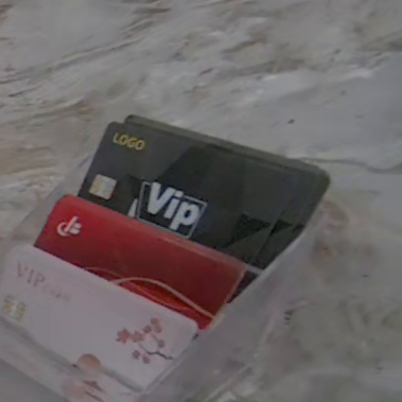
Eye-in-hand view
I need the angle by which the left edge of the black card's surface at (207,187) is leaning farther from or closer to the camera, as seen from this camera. 23° farther from the camera
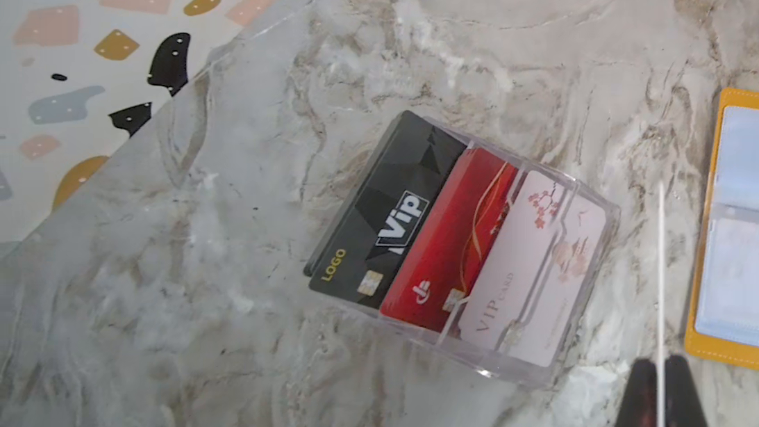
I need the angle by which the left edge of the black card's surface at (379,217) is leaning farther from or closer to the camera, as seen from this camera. 16° closer to the camera
